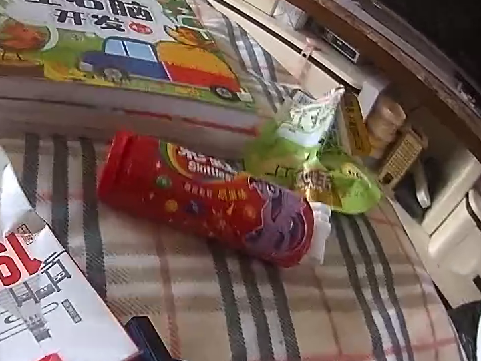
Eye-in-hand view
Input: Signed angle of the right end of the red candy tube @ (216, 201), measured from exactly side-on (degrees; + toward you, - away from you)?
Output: -14
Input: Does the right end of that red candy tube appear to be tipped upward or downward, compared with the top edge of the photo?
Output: Downward
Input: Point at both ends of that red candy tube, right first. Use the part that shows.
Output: (324, 248) and (105, 159)
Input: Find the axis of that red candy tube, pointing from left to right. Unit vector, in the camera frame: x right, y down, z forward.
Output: x=0.90, y=0.35, z=0.26
